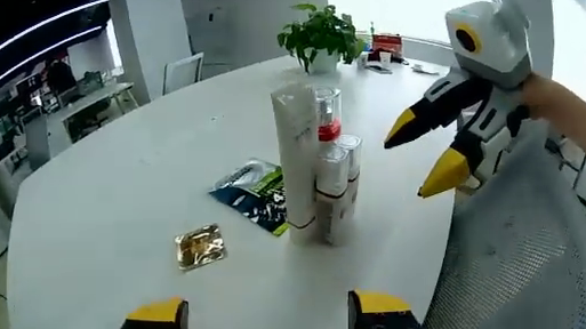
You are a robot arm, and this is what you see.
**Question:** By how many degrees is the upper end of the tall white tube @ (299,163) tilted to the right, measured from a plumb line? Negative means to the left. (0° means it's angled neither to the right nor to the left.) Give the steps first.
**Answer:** Ends: upper (293,84); lower (302,242)
Axis, lower to upper (right, down, forward): [-0.06, -0.86, -0.51]
Up: [-0.05, -0.83, -0.55]
Result: 0

